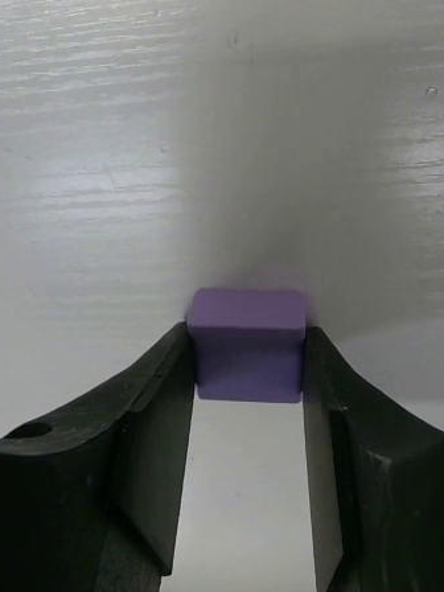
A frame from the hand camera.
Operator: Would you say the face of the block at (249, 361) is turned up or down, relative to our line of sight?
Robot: down
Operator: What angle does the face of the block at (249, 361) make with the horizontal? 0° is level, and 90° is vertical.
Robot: 3°
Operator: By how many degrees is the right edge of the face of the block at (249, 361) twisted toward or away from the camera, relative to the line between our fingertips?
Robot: toward by 3°
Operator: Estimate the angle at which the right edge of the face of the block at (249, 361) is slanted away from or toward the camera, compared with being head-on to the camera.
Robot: toward by 7°
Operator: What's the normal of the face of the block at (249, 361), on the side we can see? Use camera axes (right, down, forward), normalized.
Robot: [-0.13, 0.60, -0.79]
